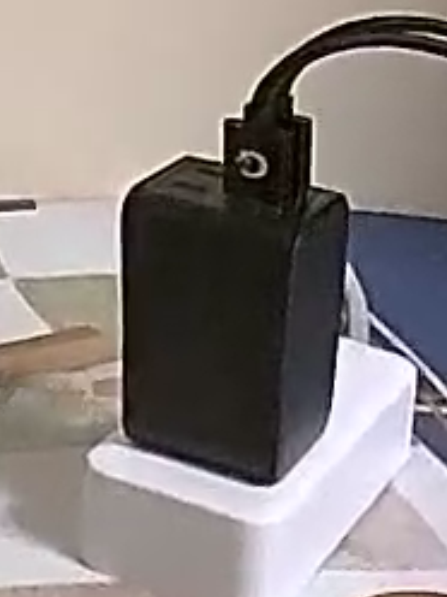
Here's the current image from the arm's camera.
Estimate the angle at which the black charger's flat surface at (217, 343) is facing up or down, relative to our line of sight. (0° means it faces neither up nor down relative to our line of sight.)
Down by 24°.
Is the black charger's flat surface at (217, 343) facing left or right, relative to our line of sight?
Left.
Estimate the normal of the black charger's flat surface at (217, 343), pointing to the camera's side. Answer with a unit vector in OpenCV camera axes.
[-0.32, 0.35, -0.88]
